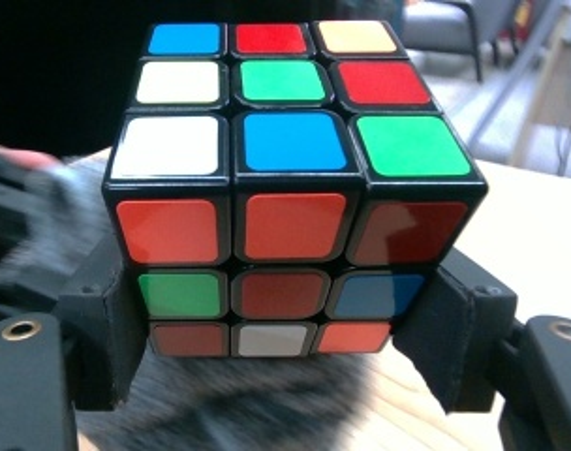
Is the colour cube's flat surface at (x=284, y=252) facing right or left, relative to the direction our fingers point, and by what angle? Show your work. Normal (right, down, forward): [0.10, 0.72, -0.69]
Fingers: [-0.12, -0.31, 0.94]
Result: right by 1°
